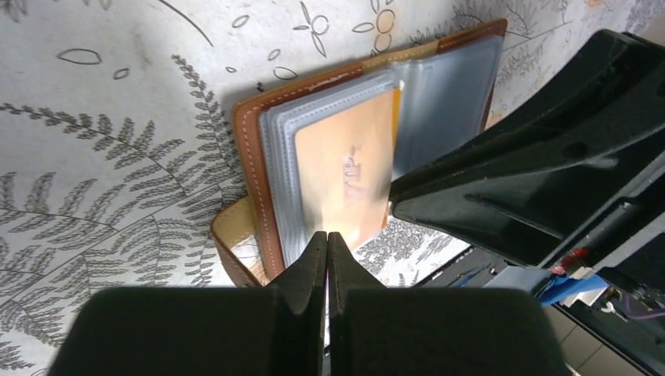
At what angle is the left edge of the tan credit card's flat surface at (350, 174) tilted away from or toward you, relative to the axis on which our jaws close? 38° toward
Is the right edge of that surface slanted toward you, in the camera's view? no
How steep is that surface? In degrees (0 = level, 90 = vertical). 3°
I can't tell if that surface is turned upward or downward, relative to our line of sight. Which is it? down
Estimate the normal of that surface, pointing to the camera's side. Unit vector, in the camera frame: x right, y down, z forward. [0.61, 0.47, -0.63]
